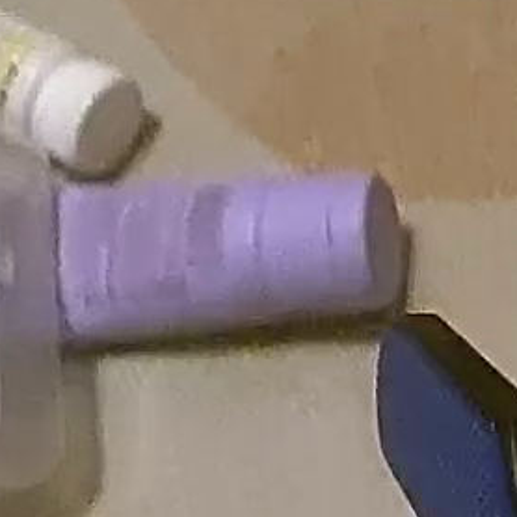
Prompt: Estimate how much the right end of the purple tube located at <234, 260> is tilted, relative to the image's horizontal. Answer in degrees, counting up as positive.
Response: 4

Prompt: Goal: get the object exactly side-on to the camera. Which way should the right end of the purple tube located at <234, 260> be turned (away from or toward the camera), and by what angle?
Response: turn it 20° away from the camera

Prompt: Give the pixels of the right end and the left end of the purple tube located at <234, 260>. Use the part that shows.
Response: <409, 245> and <57, 272>

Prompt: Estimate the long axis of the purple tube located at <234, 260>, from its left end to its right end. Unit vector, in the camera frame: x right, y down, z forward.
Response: x=0.94, y=-0.07, z=-0.32

